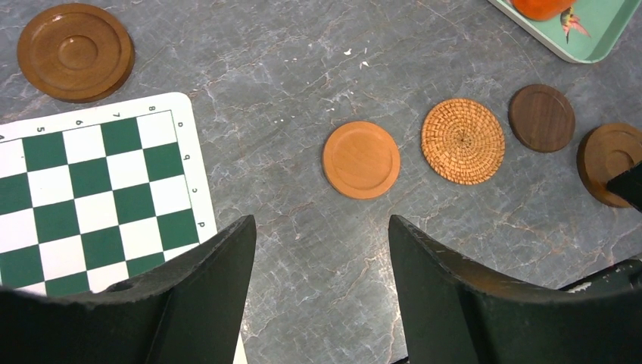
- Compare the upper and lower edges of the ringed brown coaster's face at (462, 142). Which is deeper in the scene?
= upper
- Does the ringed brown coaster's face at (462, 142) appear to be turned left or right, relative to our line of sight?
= right
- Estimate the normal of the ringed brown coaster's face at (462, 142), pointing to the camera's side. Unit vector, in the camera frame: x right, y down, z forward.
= (0.11, -0.16, -0.98)
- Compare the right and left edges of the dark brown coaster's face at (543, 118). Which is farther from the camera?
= right
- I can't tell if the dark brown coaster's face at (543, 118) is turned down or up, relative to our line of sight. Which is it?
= up
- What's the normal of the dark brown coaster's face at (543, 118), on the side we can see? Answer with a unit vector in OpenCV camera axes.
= (0.11, -0.15, -0.98)
